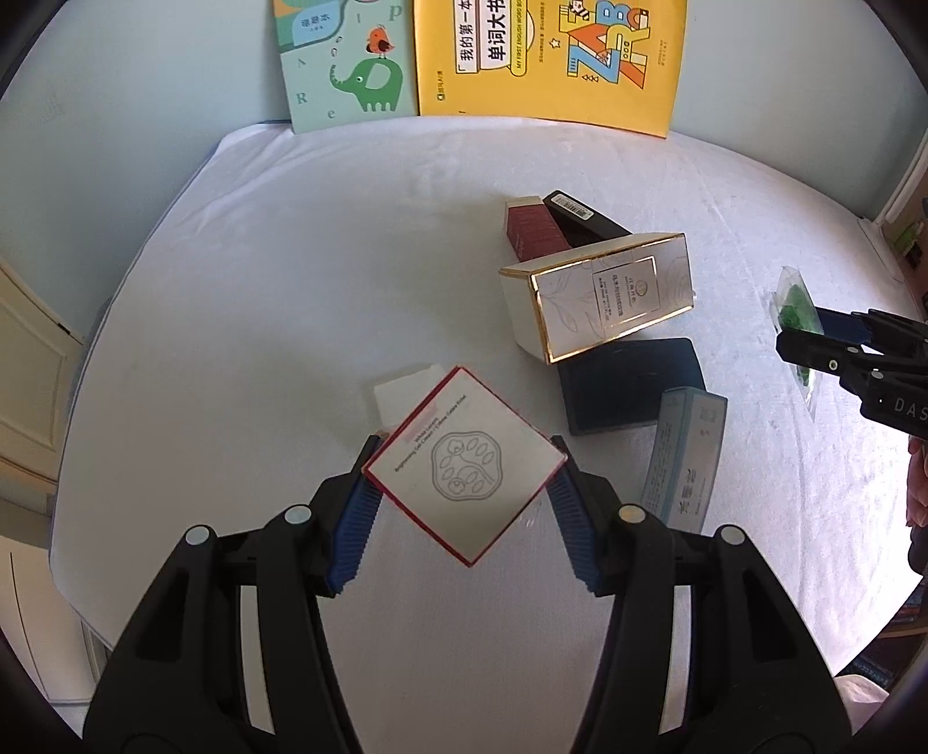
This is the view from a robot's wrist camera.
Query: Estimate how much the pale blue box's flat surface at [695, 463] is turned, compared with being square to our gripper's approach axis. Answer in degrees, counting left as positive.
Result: 4
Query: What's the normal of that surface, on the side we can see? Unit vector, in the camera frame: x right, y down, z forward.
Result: (-0.05, -0.15, -0.99)
